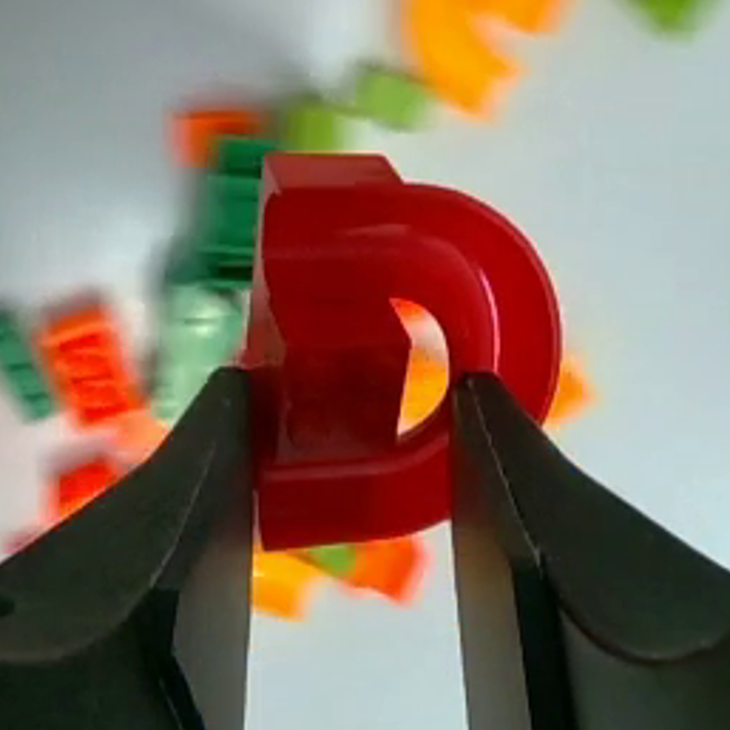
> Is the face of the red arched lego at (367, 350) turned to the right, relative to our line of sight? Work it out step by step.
Normal (right, down, forward): [0.22, 0.22, -0.95]
Result: yes
